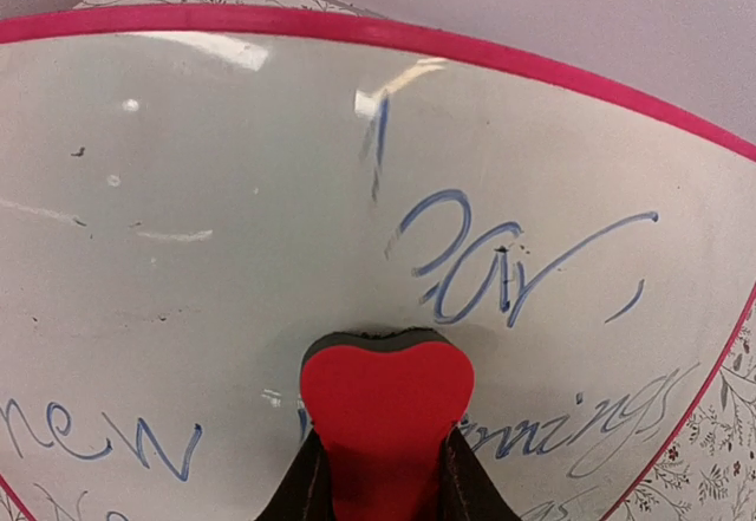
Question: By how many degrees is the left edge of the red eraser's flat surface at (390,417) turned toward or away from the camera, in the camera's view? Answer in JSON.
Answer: {"direction": "toward", "degrees": 7}

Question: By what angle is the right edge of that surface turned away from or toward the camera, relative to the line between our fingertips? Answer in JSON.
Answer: {"direction": "away", "degrees": 6}

